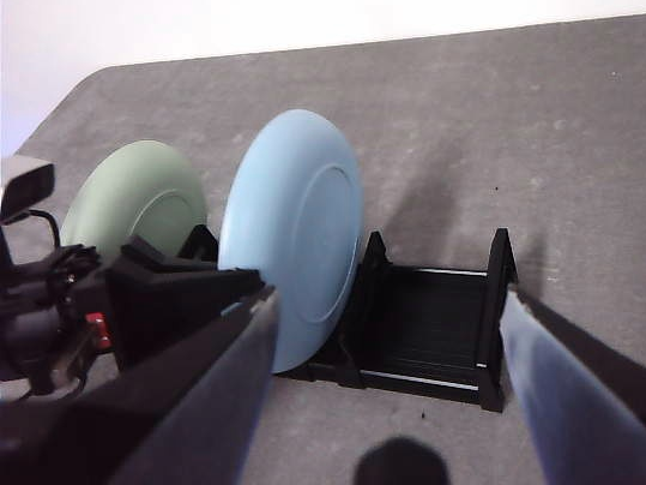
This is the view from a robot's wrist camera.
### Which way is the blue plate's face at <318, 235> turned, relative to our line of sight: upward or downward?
down

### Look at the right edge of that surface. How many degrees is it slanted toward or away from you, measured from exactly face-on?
62 degrees away

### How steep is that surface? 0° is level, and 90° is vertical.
86 degrees

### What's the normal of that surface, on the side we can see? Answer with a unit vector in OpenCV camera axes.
x=0.88, y=0.12, z=-0.45

